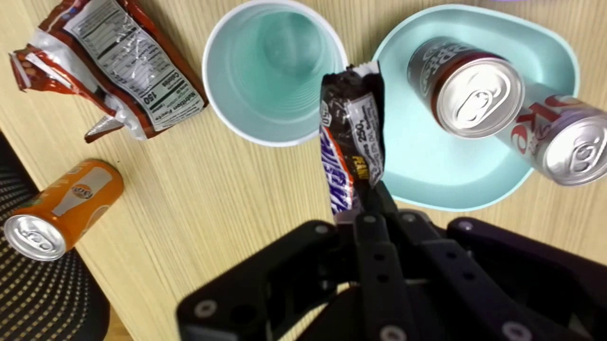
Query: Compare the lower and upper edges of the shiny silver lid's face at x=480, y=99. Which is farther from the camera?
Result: The lower edge.
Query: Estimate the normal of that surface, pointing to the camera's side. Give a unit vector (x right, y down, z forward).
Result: (-0.08, 0.43, -0.90)
